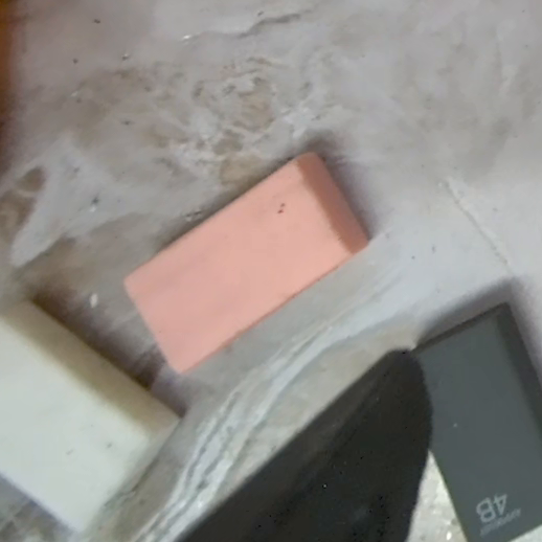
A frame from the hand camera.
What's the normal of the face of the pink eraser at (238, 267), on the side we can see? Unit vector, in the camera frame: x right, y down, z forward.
x=-0.50, y=0.26, z=-0.83

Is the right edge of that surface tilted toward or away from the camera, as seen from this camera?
toward

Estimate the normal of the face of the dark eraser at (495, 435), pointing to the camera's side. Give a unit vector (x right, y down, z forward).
x=-0.52, y=0.23, z=-0.83

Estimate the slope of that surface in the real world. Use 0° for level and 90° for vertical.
1°

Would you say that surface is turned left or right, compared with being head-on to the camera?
left

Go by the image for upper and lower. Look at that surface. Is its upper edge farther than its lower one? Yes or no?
no

